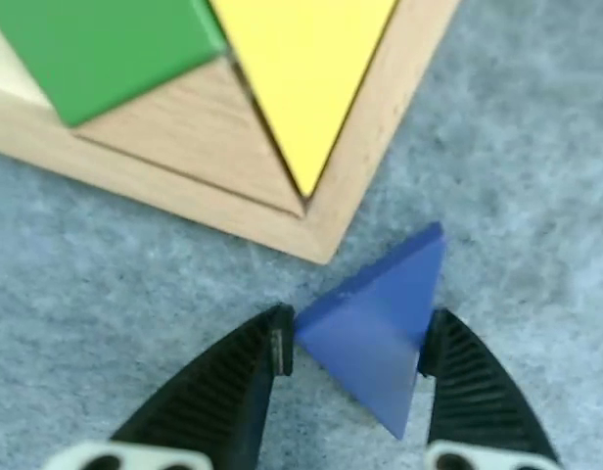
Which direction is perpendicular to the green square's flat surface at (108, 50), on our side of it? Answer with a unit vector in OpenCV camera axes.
(-0.06, 0.50, -0.86)
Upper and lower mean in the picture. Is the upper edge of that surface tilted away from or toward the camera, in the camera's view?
Toward the camera.
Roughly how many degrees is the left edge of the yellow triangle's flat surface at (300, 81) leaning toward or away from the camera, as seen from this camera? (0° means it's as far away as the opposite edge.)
Away from the camera by 2°.
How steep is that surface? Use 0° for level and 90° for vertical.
2°.
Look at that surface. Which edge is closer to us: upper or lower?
The upper edge.
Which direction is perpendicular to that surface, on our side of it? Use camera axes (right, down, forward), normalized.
(-0.02, 0.48, -0.87)
